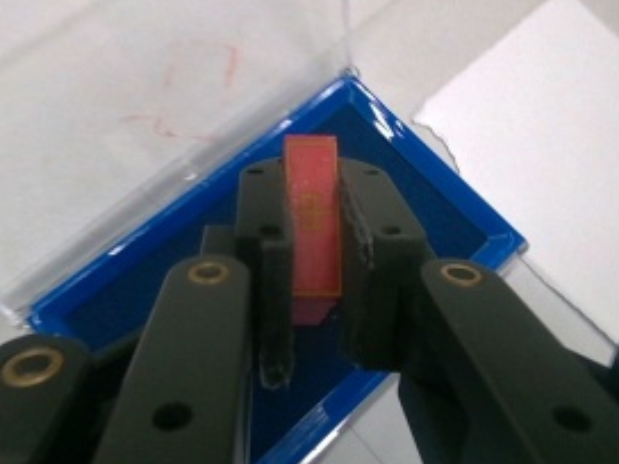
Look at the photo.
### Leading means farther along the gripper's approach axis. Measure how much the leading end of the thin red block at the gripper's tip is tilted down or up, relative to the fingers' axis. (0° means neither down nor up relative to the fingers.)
56° up

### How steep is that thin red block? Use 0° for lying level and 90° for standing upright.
2°

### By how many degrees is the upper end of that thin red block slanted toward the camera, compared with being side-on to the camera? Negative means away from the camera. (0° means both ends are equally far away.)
-19

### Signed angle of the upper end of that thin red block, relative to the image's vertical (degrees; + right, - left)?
-4

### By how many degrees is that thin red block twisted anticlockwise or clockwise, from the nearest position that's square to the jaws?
3° anticlockwise

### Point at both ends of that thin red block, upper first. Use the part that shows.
(307, 134) and (321, 323)

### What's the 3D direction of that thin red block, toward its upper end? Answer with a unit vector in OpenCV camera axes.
x=-0.06, y=-0.95, z=0.30

